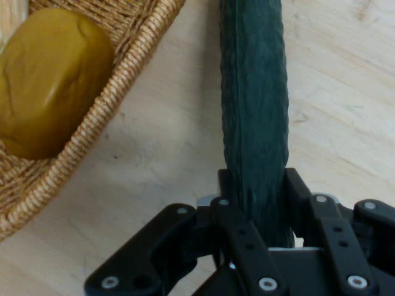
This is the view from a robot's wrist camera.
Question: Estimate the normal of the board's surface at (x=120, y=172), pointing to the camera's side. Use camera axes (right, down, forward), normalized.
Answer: [-0.01, -0.18, -0.98]

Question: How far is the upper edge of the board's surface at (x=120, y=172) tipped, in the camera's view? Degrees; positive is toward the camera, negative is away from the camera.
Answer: -7

